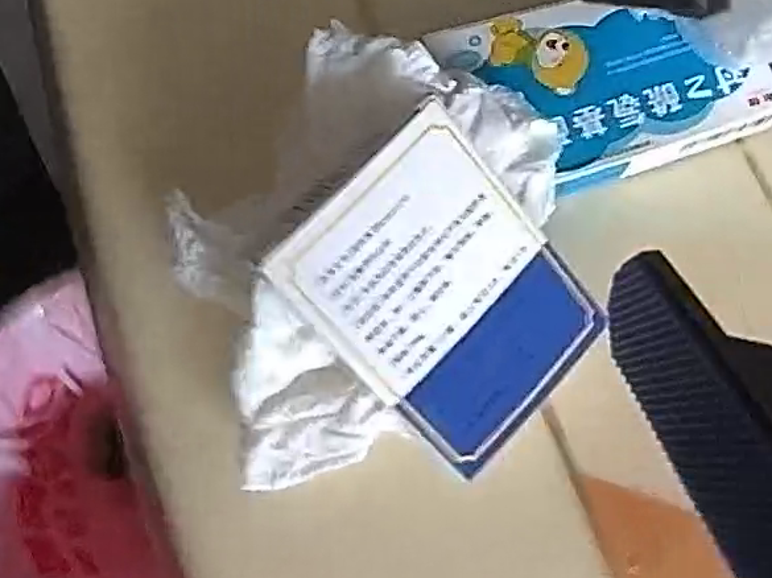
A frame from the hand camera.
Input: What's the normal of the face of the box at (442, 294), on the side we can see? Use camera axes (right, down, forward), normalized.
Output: [0.36, 0.12, -0.93]
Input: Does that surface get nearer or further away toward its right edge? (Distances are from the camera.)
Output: further away
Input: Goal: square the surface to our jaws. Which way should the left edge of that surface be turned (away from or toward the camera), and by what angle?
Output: turn it away from the camera by 13°
